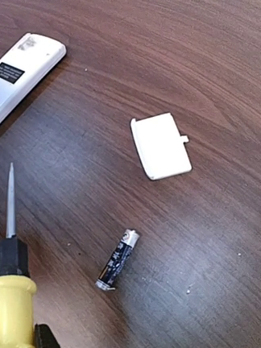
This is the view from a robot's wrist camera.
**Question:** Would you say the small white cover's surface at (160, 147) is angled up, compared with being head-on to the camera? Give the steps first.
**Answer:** Normal (right, down, forward): (-0.01, -0.39, -0.92)
Result: Yes.

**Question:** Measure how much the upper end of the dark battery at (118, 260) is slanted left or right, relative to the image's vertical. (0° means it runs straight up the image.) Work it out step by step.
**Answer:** Ends: upper (134, 230); lower (100, 288)
Result: 30 deg right.

